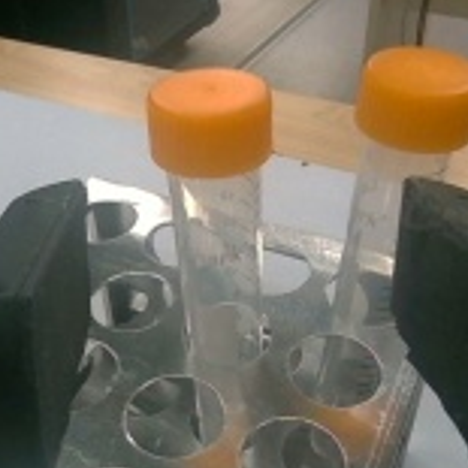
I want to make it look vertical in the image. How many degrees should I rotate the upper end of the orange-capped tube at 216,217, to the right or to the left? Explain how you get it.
Ends: upper 209,69; lower 223,363
Result: Turn it right by 3 degrees
